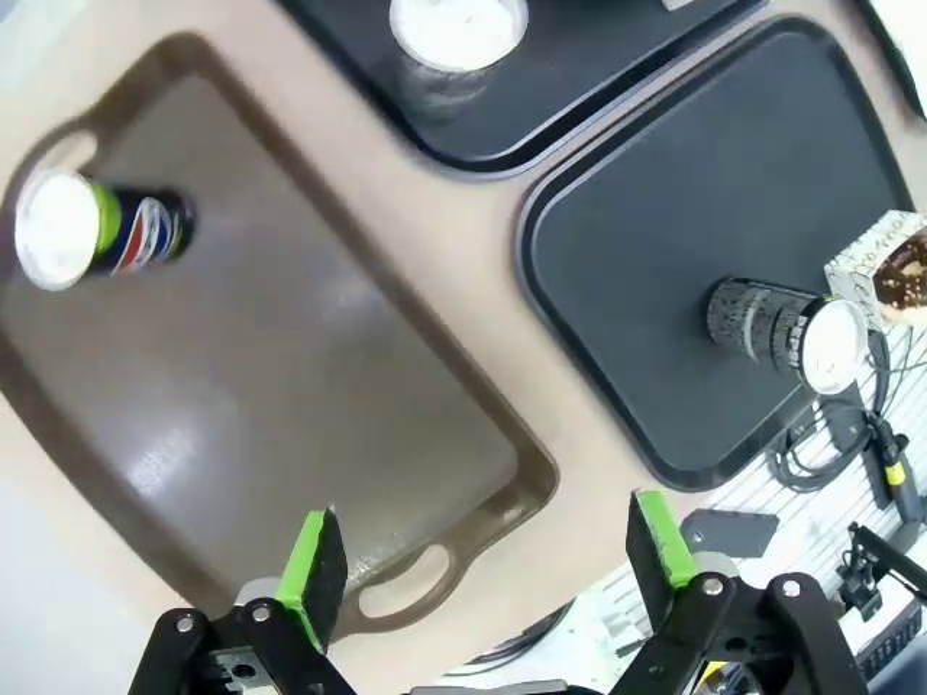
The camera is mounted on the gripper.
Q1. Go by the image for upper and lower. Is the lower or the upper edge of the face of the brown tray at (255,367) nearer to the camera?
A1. Upper.

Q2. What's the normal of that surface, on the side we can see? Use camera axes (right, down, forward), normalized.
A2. [0.10, 0.23, -0.97]

